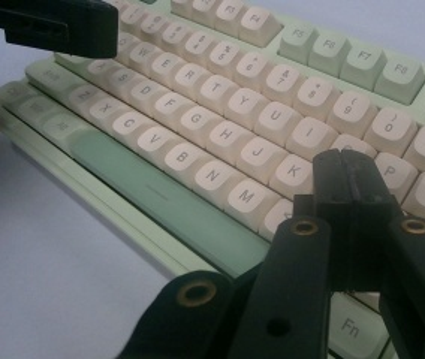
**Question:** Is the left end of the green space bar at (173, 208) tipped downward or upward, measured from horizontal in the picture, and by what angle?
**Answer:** 37° upward

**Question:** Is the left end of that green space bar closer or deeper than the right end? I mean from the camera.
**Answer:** deeper

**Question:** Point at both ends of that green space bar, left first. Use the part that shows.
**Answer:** (77, 136) and (255, 269)

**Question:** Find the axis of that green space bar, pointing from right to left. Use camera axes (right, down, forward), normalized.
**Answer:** (-0.68, -0.47, 0.57)

